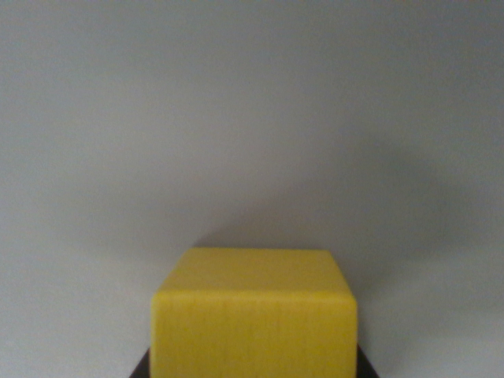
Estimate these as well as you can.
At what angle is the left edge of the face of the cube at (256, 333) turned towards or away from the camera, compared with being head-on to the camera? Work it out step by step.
Normal (right, down, forward): [-0.03, -0.04, -1.00]
Result: 1 degree away from the camera.

